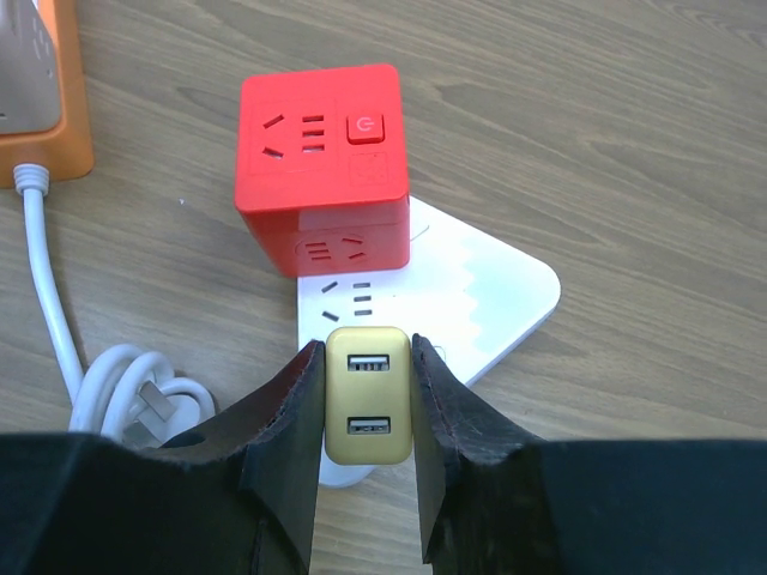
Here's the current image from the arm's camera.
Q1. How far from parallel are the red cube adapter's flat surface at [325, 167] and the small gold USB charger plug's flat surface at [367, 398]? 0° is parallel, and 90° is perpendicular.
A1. 10°.

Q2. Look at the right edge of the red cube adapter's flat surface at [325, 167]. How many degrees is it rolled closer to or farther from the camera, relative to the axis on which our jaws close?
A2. 4° farther.

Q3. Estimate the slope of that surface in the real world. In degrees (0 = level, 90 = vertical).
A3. 6°.

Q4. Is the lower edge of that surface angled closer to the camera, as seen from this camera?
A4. Yes.

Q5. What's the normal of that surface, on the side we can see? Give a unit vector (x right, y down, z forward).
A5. [0.05, -0.36, -0.93]

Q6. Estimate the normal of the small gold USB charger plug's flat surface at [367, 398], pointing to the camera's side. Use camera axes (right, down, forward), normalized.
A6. [0.14, -0.21, -0.97]

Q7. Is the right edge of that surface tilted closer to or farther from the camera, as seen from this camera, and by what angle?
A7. 6° farther.

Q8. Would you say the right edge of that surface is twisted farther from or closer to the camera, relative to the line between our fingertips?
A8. Farther.

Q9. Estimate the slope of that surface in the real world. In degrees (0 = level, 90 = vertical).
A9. 8°.

